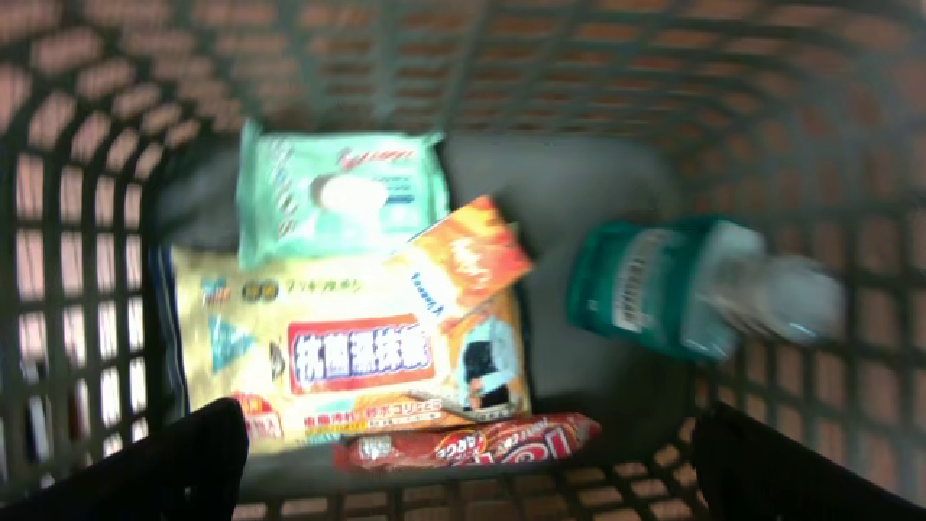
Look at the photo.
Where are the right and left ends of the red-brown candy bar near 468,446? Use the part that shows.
600,432 and 334,459
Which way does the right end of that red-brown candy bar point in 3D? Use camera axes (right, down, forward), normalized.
(0.99, -0.05, 0.12)
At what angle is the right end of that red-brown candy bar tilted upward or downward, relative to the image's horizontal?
6 degrees up
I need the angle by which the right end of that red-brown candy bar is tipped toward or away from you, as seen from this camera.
7 degrees away
